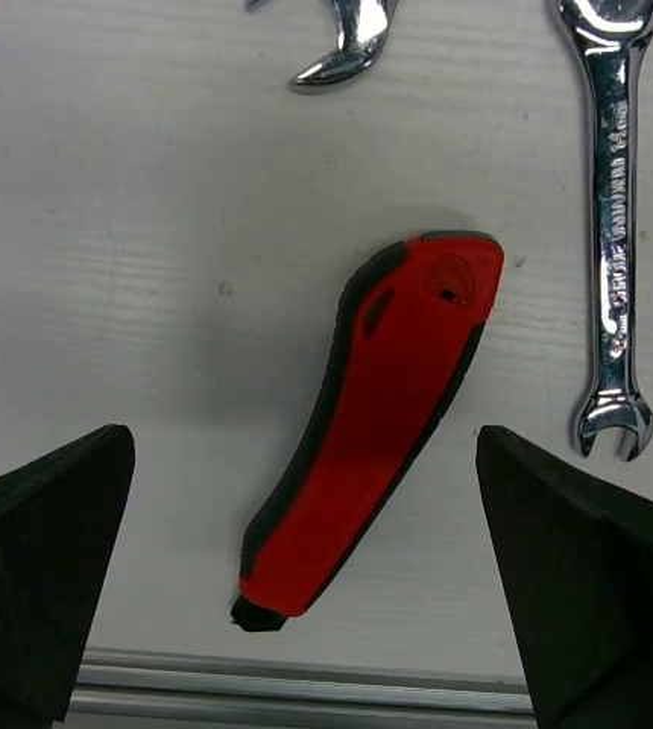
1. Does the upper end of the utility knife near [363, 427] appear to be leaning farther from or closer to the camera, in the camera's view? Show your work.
Ends: upper [471, 226]; lower [250, 633]
Axis, lower to upper (right, down, forward): x=0.41, y=-0.84, z=-0.36
Result: Closer
